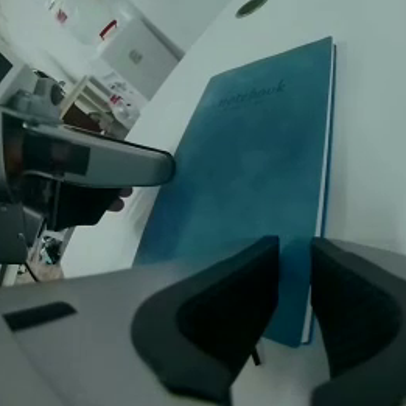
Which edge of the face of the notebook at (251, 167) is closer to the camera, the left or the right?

Right

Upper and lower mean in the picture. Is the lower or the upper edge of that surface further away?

Upper

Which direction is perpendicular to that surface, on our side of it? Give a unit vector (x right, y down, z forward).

x=-0.66, y=-0.39, z=-0.65

